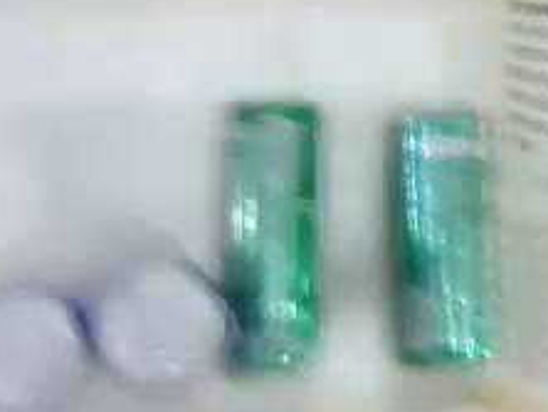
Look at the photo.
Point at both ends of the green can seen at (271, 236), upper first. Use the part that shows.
(272, 102) and (277, 369)
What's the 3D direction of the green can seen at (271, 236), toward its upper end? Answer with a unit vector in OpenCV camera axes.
x=-0.02, y=-0.99, z=0.12
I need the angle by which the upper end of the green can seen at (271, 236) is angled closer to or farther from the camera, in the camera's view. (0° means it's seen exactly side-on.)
farther by 5°
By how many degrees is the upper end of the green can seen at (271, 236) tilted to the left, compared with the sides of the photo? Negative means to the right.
1
